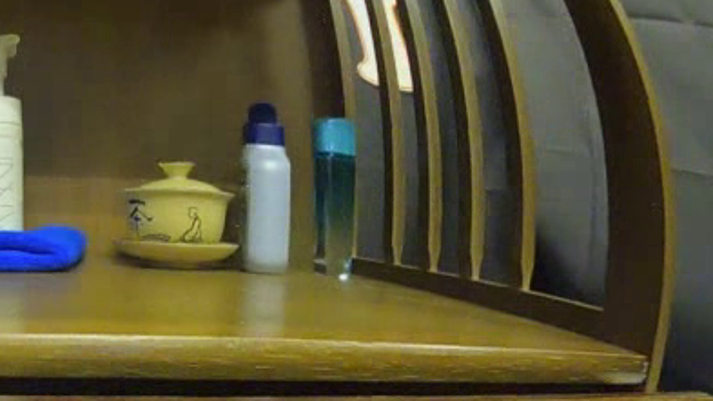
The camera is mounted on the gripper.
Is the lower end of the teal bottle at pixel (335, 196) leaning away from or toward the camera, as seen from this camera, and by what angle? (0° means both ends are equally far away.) away by 1°
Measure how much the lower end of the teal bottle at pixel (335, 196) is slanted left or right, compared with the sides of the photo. 0°
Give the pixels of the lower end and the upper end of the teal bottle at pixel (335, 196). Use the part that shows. (332, 277) and (332, 116)
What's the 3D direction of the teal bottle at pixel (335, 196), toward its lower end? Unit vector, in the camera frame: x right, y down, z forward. x=-0.06, y=1.00, z=0.01
